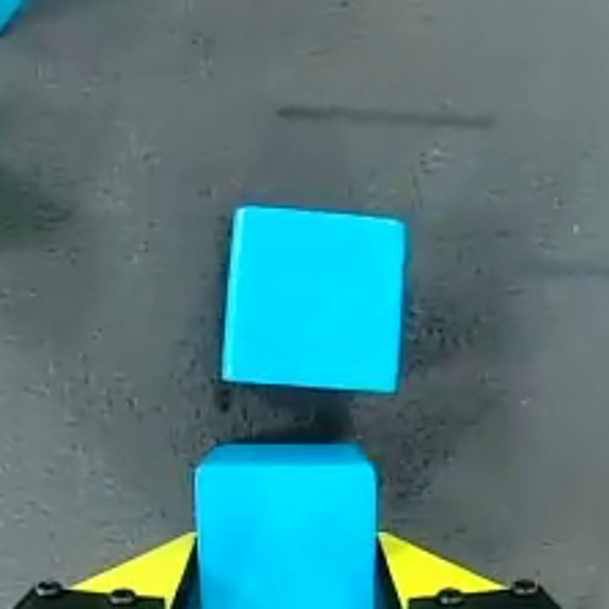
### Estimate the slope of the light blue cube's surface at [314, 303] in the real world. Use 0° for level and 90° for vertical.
1 degree

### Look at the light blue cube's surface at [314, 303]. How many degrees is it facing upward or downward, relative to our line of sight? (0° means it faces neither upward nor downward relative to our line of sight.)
up by 5 degrees

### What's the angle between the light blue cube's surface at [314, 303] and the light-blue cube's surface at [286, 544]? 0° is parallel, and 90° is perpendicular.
1 degree

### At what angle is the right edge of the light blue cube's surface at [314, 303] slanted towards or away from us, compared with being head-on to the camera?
away by 4 degrees

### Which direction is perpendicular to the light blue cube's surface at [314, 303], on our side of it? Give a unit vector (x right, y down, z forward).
[0.06, -0.08, -1.00]

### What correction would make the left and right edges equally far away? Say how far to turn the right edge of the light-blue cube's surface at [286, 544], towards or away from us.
turn it towards us by 1 degree

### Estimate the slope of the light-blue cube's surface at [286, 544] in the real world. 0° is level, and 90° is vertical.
1 degree

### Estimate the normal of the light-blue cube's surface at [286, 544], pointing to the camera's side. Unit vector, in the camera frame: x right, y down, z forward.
[0.05, -0.10, -0.99]

